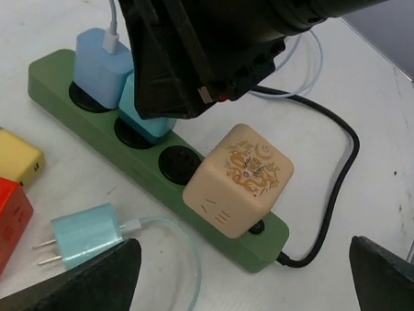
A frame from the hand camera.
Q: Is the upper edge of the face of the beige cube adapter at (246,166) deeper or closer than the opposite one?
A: deeper
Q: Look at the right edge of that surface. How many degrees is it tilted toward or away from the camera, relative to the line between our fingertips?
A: away from the camera by 22 deg
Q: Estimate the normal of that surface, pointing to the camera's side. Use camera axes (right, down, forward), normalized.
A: (0.26, -0.47, -0.84)
